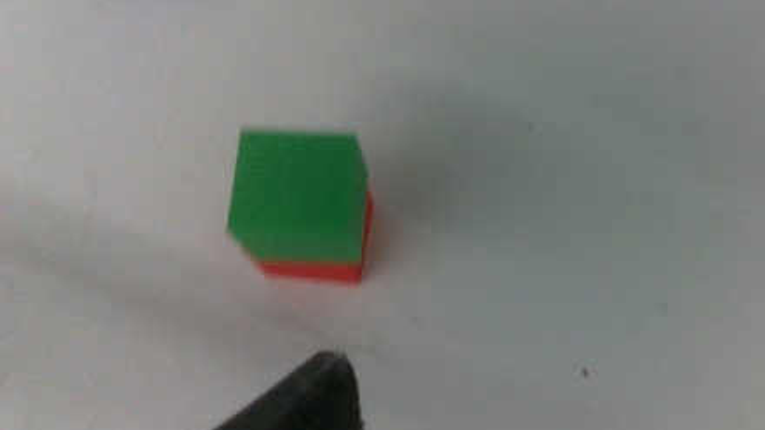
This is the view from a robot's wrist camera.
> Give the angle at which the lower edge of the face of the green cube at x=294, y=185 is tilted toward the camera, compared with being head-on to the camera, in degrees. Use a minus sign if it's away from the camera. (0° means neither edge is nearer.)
20
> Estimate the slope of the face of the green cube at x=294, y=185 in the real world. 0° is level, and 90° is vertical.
4 degrees
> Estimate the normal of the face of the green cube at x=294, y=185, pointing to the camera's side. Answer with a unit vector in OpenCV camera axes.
x=-0.04, y=-0.30, z=-0.95
